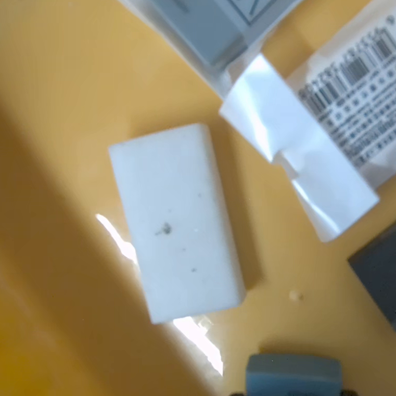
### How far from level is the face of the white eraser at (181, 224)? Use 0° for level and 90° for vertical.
6°.

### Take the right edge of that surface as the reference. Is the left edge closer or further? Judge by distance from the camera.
Further.

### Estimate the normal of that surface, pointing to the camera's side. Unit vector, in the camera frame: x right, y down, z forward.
(-0.20, 0.07, -0.98)

